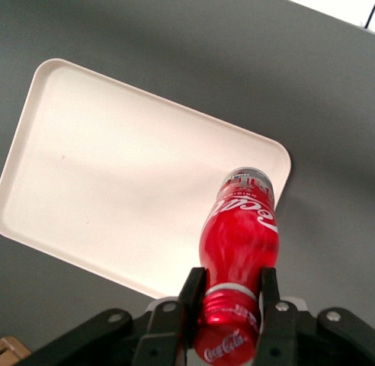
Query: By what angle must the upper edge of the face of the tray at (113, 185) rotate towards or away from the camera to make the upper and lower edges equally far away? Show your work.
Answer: Normal (right, down, forward): x=-0.24, y=0.04, z=-0.97
Result: Turn it away from the camera by 3 degrees
